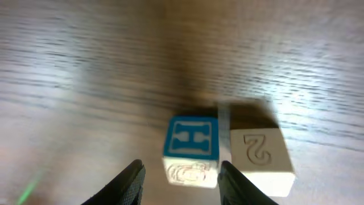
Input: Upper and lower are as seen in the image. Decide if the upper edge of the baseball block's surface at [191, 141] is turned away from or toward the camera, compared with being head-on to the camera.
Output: away
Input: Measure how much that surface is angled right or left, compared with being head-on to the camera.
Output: left by 4 degrees
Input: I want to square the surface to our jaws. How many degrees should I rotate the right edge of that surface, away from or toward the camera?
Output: turn it away from the camera by 6 degrees
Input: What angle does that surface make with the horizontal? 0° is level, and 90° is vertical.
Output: 86 degrees
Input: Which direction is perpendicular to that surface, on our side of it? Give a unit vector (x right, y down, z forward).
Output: [-0.10, -0.70, -0.71]
